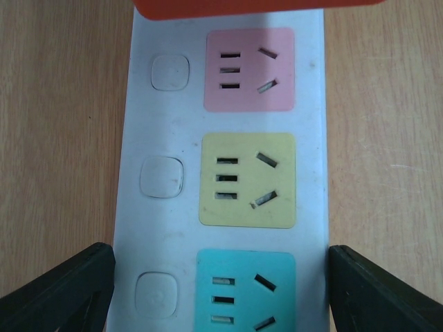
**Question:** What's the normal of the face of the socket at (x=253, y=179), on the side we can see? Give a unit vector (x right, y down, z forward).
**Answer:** (-0.10, -0.13, -0.99)

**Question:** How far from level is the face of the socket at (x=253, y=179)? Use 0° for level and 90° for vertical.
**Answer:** 1 deg

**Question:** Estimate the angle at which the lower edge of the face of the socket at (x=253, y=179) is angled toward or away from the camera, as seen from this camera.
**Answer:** 5 deg toward the camera

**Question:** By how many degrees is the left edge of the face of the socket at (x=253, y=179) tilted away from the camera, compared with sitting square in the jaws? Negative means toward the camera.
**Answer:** 5

